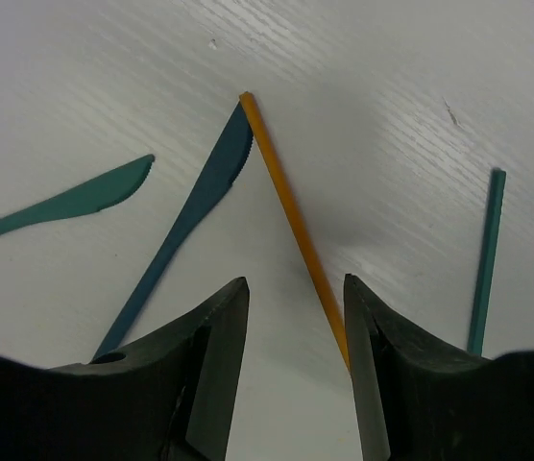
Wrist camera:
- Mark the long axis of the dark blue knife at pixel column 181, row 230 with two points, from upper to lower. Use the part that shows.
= column 256, row 115 and column 98, row 359
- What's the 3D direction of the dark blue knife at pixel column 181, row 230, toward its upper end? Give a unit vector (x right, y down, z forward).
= [0.55, -0.73, -0.41]
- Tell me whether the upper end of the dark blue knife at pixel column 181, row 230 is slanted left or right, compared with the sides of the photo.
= Right.
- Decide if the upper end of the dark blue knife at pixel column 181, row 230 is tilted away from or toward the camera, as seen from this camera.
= Toward the camera.
